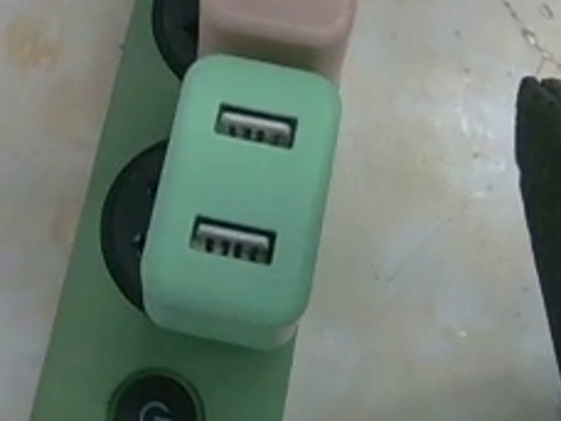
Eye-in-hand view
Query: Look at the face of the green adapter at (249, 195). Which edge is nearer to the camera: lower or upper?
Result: The lower edge
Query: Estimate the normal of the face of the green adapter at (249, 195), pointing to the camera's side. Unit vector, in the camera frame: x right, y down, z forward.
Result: (0.04, -0.17, -0.98)
